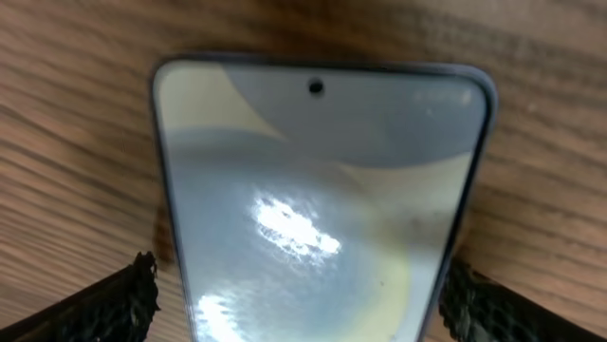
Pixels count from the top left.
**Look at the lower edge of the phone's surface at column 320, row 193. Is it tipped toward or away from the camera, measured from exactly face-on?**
Away.

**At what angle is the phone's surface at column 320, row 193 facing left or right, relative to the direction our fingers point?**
Left by 5°.

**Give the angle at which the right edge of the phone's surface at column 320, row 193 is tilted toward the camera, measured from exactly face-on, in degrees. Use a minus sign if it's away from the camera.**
2

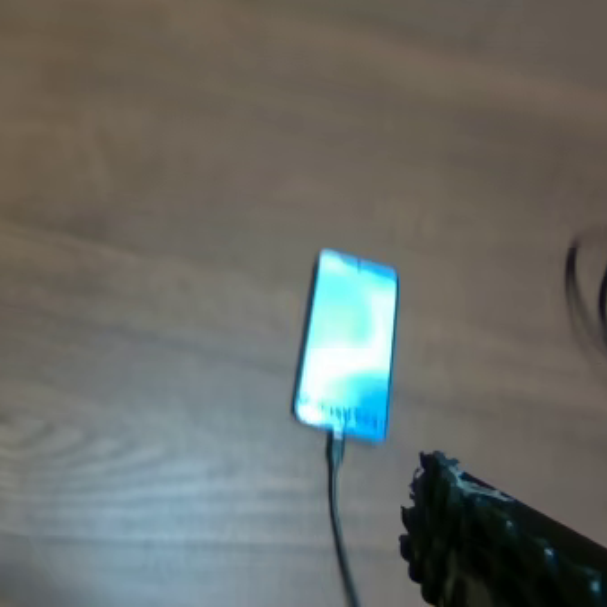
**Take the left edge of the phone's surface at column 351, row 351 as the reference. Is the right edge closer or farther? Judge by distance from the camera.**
Farther.

